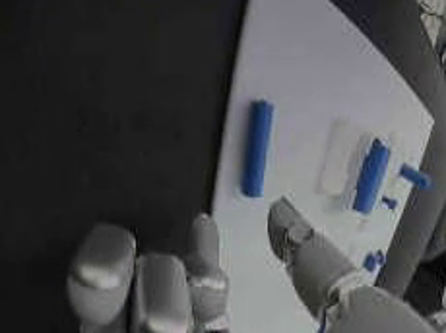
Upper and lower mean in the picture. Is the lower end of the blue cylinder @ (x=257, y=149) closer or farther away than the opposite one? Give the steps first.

Ends: lower (x=250, y=197); upper (x=264, y=100)
Axis, upper to lower (right, down, forward): [-0.12, 0.96, 0.25]
Result: Farther away.

